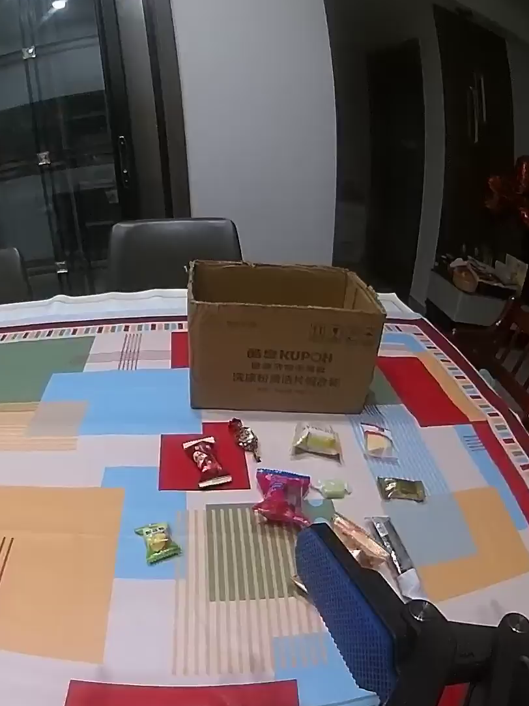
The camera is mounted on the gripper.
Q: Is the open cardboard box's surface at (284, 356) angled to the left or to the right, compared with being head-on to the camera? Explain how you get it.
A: Normal (right, down, forward): x=0.09, y=0.53, z=-0.84
Result: Right
